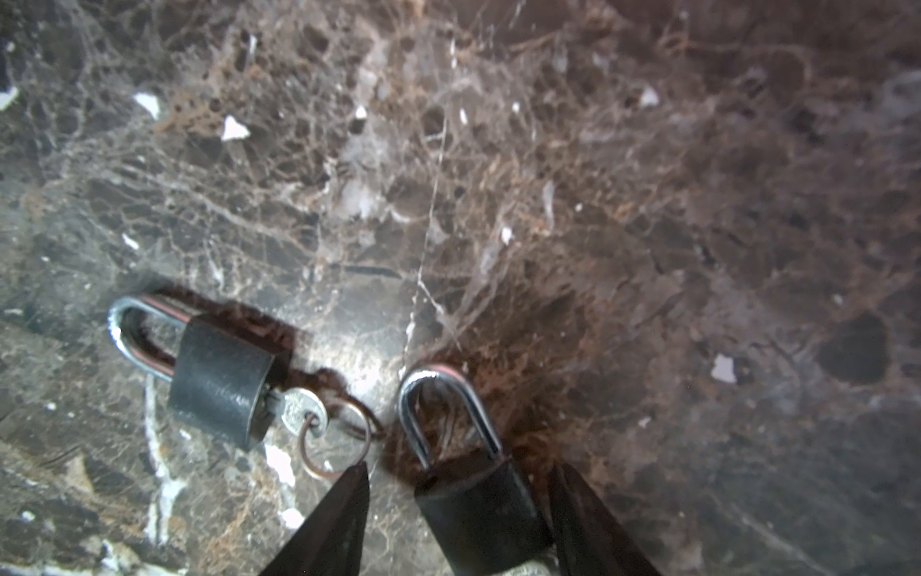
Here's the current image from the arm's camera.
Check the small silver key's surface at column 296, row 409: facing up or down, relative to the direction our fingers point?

Up.

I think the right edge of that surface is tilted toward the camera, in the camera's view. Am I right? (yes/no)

Yes.

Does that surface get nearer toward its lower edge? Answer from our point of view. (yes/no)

No.

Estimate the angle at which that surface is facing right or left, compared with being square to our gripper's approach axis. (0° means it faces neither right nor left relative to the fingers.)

Left by 12°.

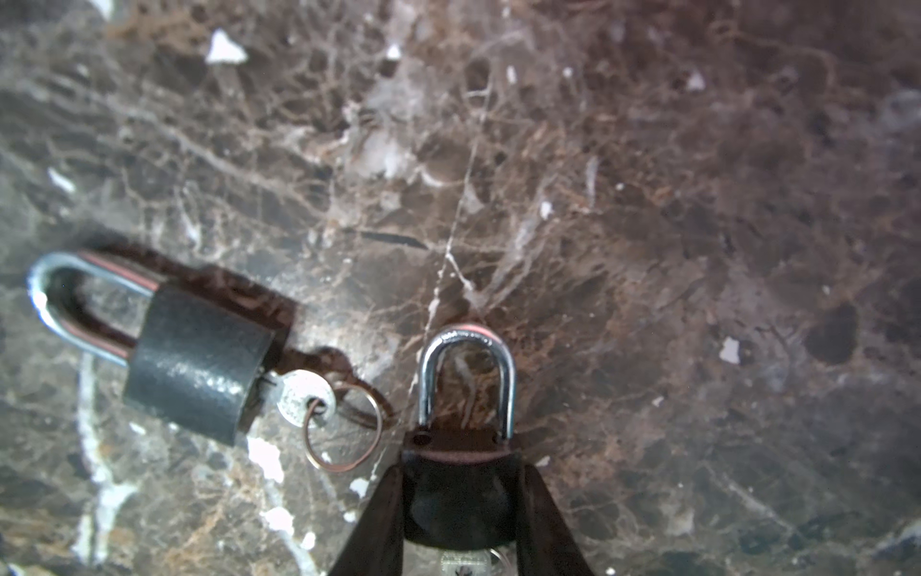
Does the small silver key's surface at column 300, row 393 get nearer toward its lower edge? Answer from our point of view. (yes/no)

No.

